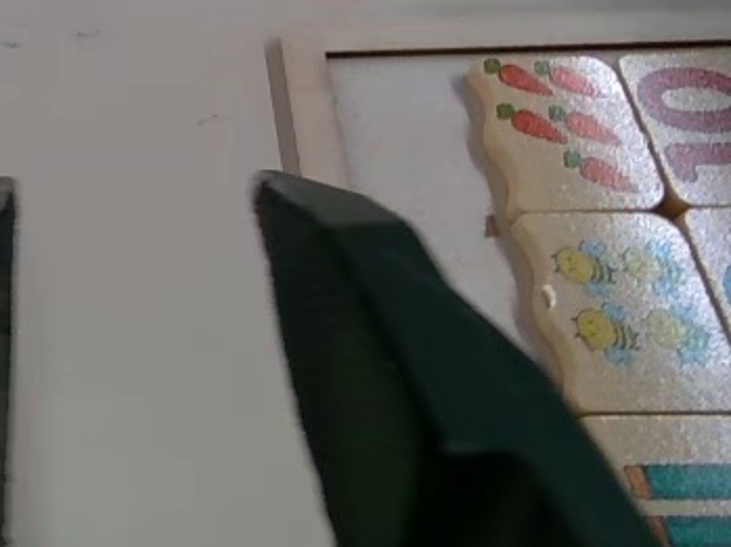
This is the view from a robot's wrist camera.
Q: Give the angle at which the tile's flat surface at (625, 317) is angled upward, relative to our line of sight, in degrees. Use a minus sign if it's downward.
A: 24
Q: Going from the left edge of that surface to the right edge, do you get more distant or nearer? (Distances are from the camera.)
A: more distant
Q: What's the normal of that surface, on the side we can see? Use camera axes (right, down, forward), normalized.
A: x=0.20, y=-0.40, z=-0.89
